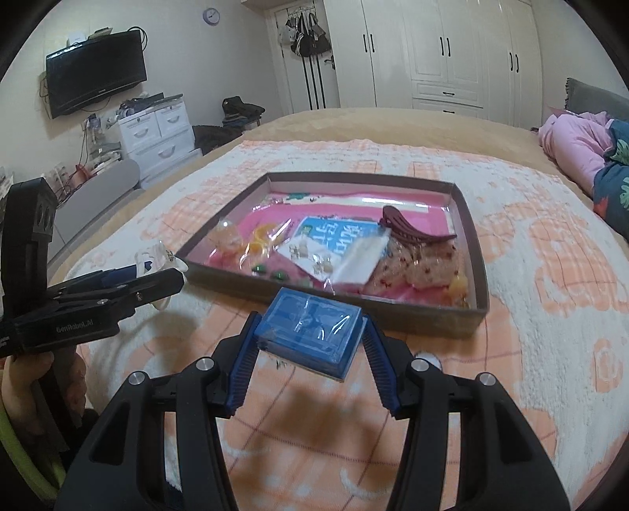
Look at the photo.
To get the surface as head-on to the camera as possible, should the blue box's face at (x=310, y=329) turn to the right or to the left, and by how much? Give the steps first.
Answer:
Normal (right, down, forward): [-0.16, -0.70, -0.69]
Result: turn it to the right by 11°
